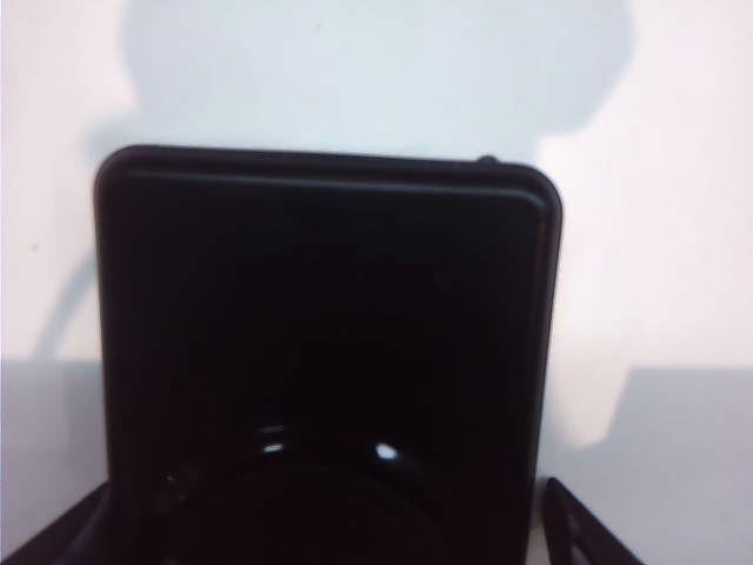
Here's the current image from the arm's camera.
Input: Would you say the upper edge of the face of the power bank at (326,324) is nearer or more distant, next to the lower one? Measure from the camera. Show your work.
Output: Normal (right, down, forward): x=-0.03, y=0.17, z=-0.98
Result: Nearer.
